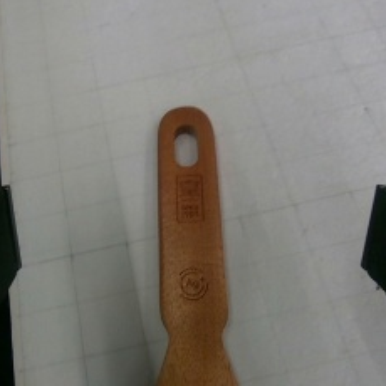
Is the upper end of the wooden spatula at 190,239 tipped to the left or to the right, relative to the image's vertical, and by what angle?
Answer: Left by 3 deg
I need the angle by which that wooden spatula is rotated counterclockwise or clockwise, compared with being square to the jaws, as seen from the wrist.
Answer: CCW by 1 deg
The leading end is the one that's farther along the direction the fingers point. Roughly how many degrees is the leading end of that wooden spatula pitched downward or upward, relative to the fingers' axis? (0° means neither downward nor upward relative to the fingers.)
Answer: Up by 47 deg
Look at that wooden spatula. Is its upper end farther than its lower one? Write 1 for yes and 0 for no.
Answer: 1
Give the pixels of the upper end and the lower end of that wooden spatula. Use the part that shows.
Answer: 182,107 and 199,385
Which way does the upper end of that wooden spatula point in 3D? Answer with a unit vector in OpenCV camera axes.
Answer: (-0.06, -0.91, 0.40)
